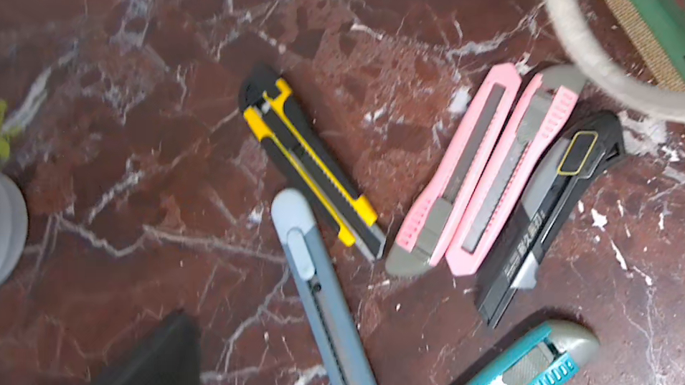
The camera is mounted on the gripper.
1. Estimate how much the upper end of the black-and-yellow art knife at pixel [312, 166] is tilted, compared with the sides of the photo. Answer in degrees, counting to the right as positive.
-37
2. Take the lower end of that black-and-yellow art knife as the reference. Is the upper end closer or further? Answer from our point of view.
Further
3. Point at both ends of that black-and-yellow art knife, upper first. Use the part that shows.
[243, 76] and [381, 256]
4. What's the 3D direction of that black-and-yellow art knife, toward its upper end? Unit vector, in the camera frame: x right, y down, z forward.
(-0.63, -0.76, 0.13)
